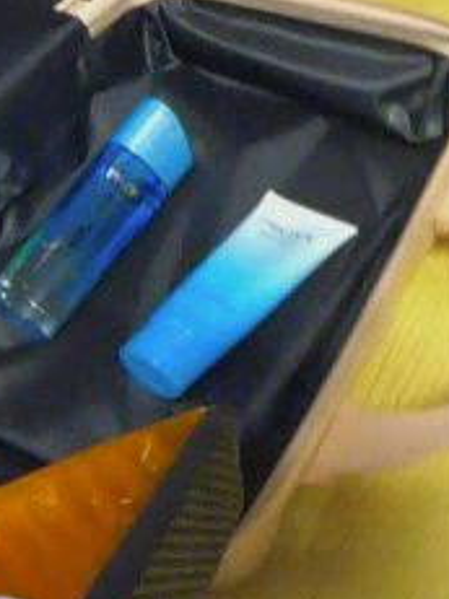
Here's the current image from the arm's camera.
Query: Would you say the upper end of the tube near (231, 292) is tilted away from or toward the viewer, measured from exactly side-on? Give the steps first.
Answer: Ends: upper (322, 201); lower (141, 382)
Axis, lower to upper (right, down, forward): [0.61, -0.70, 0.37]
Result: Away from the viewer
